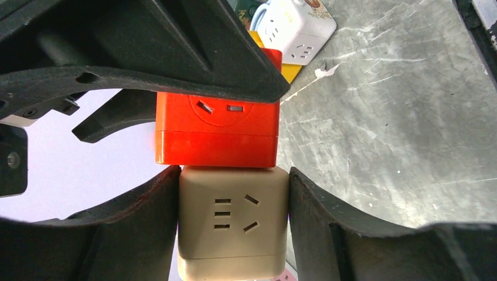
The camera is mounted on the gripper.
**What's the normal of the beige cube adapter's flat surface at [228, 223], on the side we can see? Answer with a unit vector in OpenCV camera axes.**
x=0.14, y=0.00, z=-0.99

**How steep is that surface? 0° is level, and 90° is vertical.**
62 degrees

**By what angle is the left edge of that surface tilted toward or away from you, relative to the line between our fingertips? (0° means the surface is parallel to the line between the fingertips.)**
toward by 8 degrees

